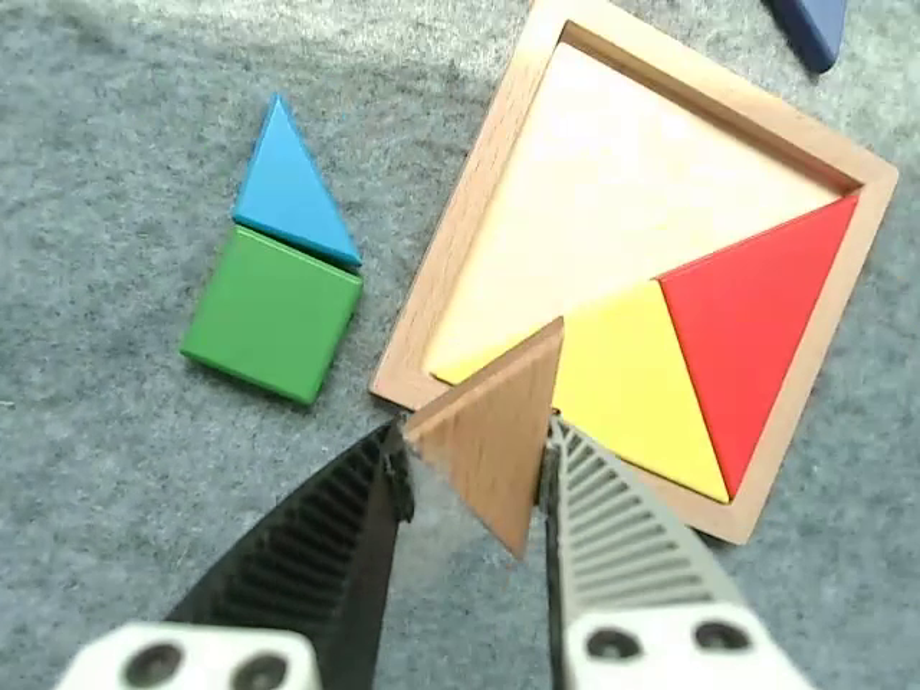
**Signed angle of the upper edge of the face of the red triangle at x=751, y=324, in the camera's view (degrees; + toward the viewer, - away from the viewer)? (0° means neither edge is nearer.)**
1

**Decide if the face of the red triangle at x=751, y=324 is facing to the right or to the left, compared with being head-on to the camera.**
Right.

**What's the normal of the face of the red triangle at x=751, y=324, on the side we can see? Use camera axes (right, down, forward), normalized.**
[0.18, 0.05, -0.98]

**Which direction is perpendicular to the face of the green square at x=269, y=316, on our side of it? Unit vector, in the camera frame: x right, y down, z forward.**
[0.18, 0.03, -0.98]

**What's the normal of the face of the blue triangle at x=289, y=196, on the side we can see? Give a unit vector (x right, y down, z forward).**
[0.23, -0.04, -0.97]

